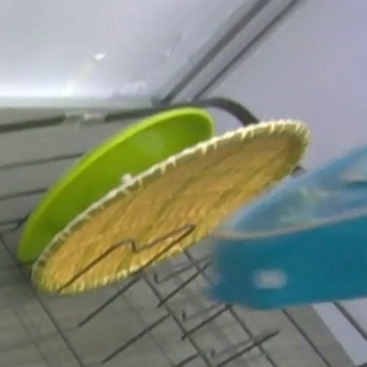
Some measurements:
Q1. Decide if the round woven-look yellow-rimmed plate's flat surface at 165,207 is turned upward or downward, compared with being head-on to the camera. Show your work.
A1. Normal (right, down, forward): (0.55, 0.77, -0.34)
Result: downward

